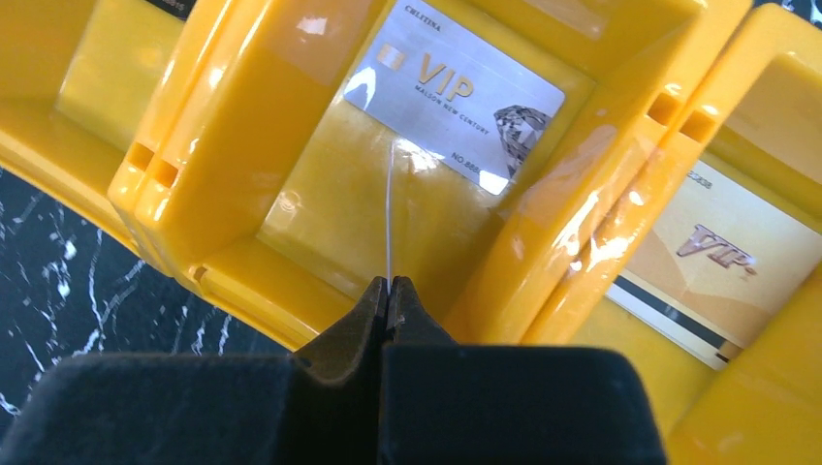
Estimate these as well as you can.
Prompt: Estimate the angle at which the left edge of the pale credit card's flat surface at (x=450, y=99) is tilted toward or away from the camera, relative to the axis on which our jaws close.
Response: 7 degrees away

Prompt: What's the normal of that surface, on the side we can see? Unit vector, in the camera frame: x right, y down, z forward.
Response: [-0.11, 0.13, -0.99]

